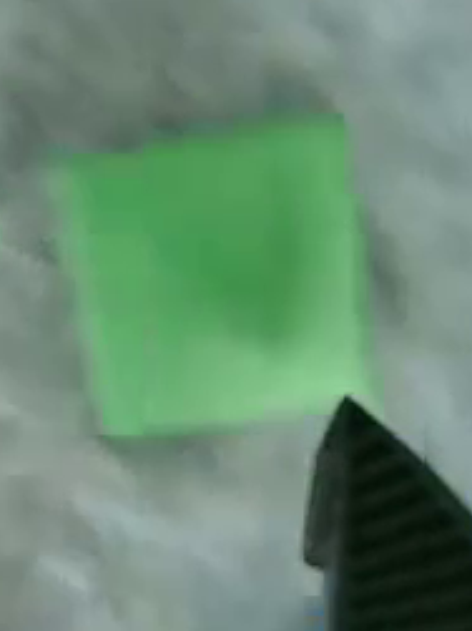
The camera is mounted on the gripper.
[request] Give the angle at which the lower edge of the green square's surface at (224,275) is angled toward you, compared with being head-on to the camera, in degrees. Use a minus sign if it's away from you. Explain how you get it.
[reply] Normal (right, down, forward): (0.07, 0.28, -0.96)
Result: -14
